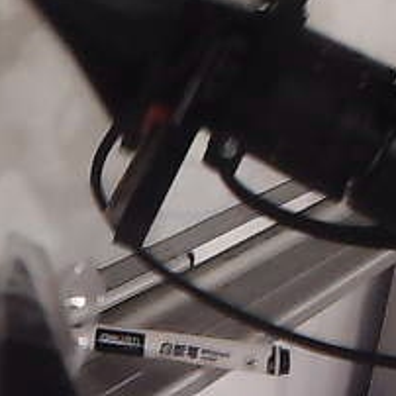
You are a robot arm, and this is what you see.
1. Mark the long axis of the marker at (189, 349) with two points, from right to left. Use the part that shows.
(289, 361) and (93, 337)
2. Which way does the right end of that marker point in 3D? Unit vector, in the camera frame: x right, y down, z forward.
x=1.00, y=0.07, z=-0.03
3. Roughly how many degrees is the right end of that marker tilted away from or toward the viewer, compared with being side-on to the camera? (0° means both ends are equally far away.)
Toward the viewer by 2°.
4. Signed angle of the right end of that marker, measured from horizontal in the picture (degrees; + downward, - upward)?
7
